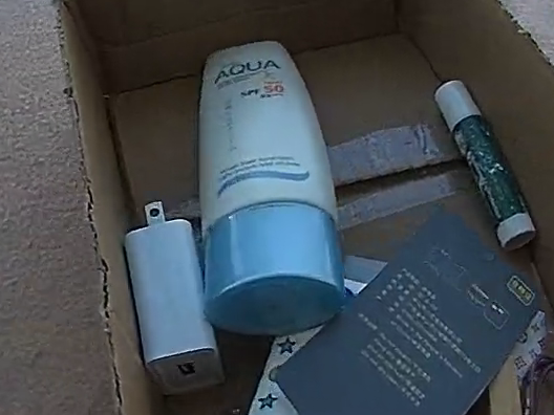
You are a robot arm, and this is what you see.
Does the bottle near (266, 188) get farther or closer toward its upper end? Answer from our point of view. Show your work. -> Ends: upper (247, 43); lower (274, 334)
Axis, lower to upper (right, down, forward): x=-0.06, y=-0.71, z=0.70
Result: farther
